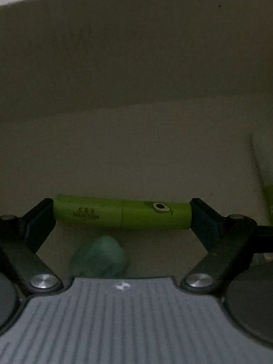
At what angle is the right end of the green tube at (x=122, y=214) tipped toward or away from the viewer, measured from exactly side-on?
1 degree away.

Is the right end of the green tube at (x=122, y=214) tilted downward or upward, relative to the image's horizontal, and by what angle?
4 degrees down.

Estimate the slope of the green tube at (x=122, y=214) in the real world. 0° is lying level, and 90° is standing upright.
1 degree.

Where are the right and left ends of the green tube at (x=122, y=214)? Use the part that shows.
(x=191, y=217) and (x=53, y=207)

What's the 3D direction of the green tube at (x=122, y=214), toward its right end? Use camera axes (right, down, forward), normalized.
[1.00, 0.07, 0.06]

